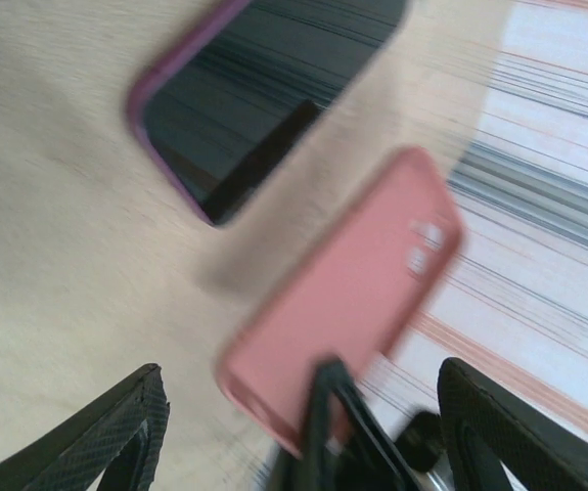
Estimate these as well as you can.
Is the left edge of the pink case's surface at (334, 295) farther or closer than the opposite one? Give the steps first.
Normal (right, down, forward): x=0.54, y=0.13, z=-0.83
Result: closer

